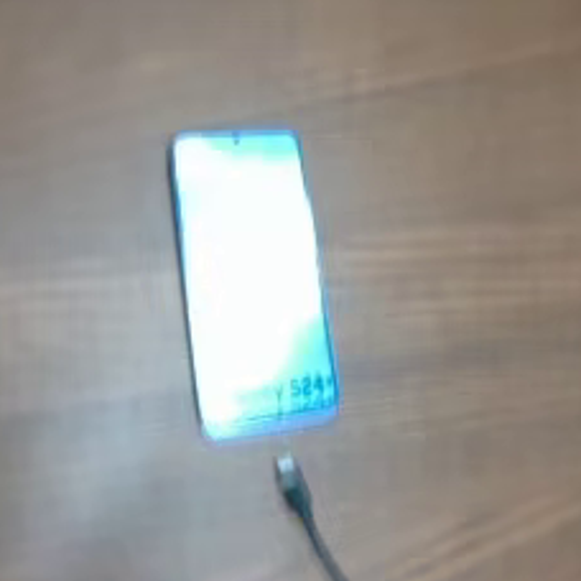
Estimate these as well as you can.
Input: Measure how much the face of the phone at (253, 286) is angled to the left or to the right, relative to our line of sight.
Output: To the right by 14°
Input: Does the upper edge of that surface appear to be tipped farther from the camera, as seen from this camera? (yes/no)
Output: Yes
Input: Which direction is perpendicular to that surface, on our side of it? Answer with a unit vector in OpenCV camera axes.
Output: [0.28, -0.17, -0.94]
